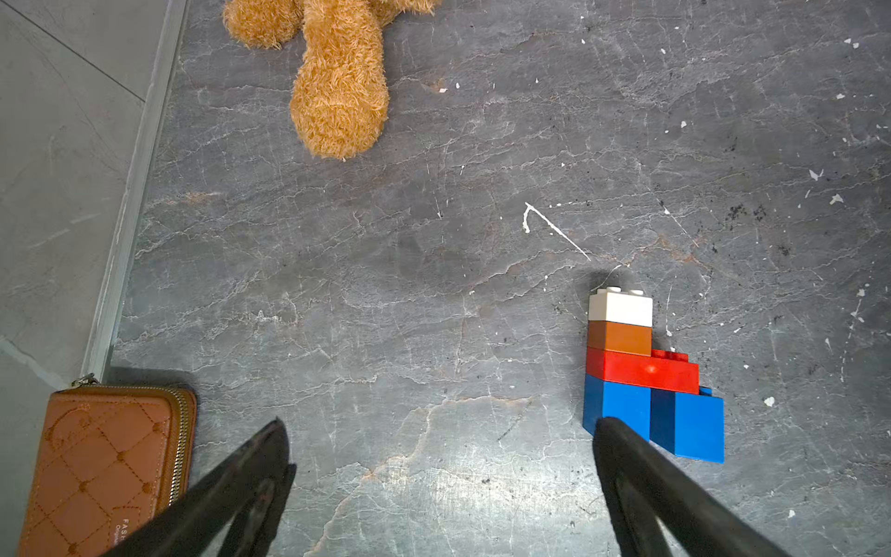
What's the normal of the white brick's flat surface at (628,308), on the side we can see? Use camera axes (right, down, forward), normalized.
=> x=-0.04, y=-0.13, z=-0.99
